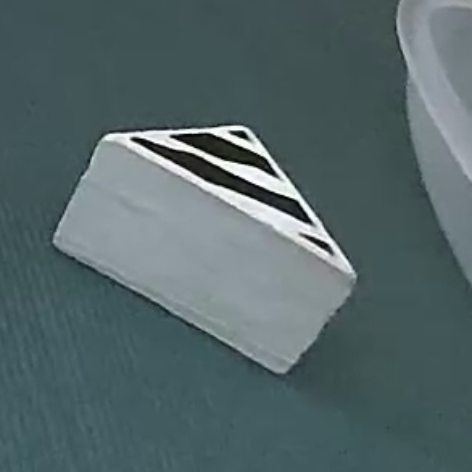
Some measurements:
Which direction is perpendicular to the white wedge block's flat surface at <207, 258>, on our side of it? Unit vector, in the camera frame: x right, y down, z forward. [-0.08, 0.59, -0.80]
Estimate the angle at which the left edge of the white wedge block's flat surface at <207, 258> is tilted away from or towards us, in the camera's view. away by 8 degrees
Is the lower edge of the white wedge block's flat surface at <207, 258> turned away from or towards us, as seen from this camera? away
